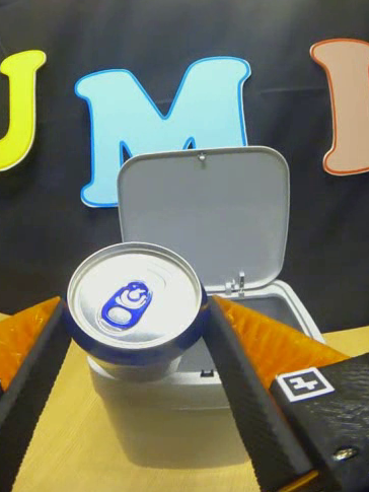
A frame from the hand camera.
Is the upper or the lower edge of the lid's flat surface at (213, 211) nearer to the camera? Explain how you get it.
Normal (right, down, forward): x=-0.01, y=0.43, z=-0.90
Result: The upper edge
